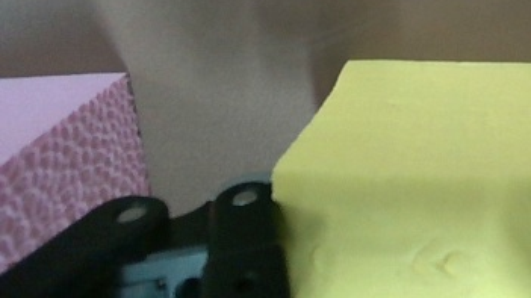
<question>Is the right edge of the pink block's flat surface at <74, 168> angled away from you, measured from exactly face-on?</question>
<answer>Yes.</answer>
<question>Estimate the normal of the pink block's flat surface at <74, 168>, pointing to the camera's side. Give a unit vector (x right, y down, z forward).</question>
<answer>x=0.93, y=0.04, z=-0.37</answer>
